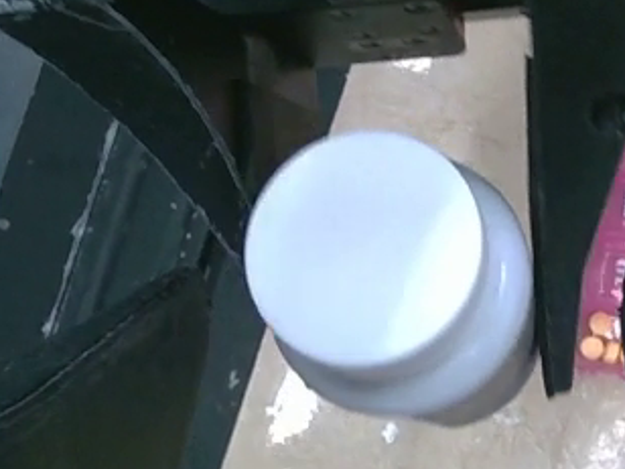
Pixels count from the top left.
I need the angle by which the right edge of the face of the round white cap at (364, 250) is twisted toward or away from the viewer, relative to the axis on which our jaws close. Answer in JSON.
{"direction": "toward", "degrees": 9}
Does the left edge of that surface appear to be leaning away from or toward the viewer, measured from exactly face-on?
Away.
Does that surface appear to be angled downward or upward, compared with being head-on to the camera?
Up.
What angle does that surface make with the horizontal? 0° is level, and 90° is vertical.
13°.
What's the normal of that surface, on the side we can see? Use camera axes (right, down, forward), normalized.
(-0.29, -0.24, -0.93)
